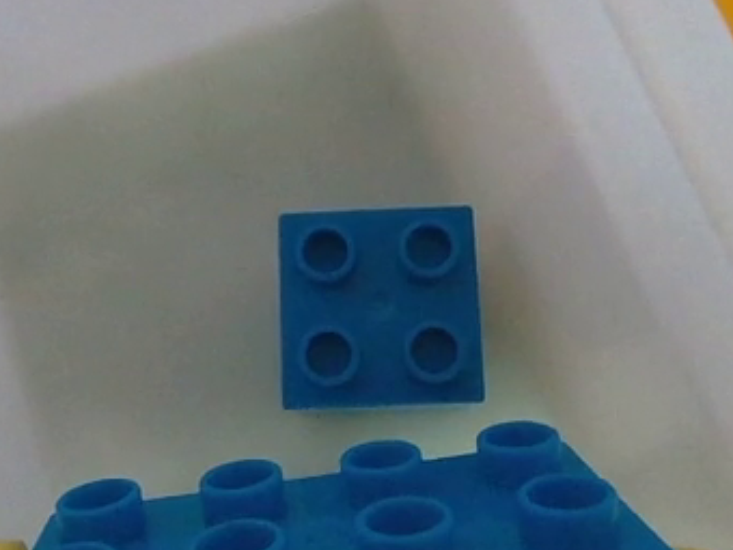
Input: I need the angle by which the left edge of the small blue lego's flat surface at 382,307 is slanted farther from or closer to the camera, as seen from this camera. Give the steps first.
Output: Normal (right, down, forward): [-0.06, -0.19, -0.98]
Result: Farther from the camera by 3°
